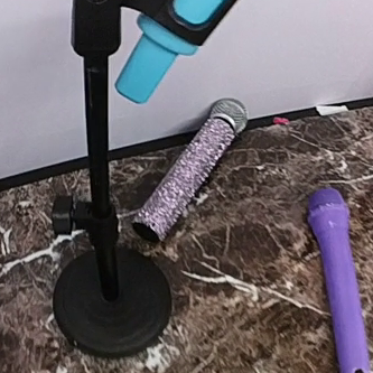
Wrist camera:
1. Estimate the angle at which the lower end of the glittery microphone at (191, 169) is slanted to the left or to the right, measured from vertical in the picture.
36 deg left
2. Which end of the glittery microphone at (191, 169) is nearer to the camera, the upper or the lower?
lower
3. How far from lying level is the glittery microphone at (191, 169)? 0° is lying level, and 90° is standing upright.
1 deg
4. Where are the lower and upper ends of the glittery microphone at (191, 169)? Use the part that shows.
(142, 237) and (240, 102)
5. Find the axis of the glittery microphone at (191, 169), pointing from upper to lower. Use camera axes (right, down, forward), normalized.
[-0.47, 0.67, -0.57]
